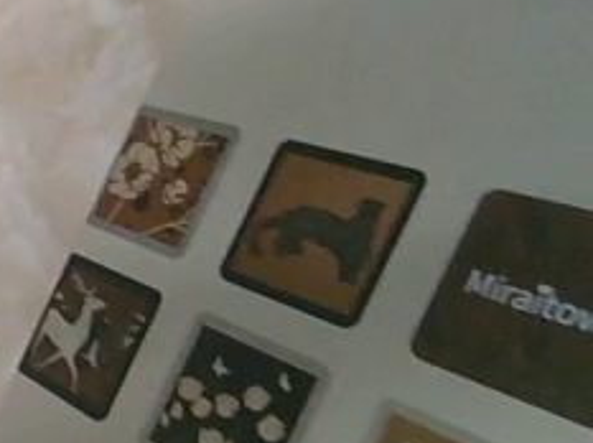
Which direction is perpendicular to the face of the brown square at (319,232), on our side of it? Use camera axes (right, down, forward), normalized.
x=-0.50, y=-0.31, z=-0.81
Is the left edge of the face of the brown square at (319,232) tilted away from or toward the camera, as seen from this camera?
away
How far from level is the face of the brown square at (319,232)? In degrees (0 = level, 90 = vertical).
1 degree
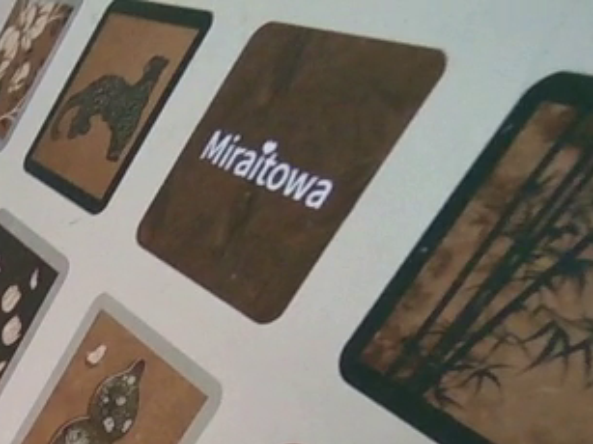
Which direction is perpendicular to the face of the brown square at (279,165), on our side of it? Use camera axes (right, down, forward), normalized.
x=-0.55, y=-0.45, z=-0.70
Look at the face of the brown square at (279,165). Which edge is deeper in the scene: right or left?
left
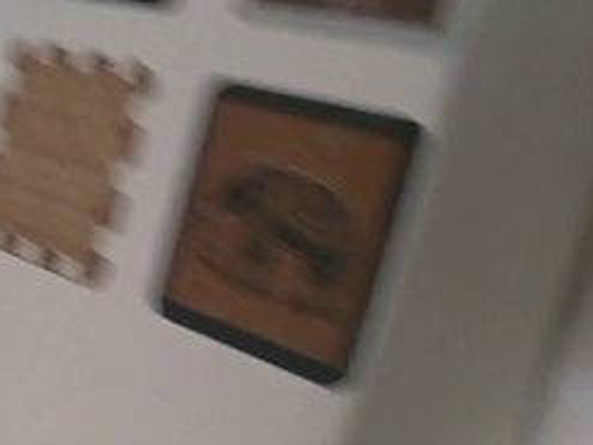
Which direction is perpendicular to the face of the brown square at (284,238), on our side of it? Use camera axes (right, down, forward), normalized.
x=-0.53, y=-0.14, z=-0.84
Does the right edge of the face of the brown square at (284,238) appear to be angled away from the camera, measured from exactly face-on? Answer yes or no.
no
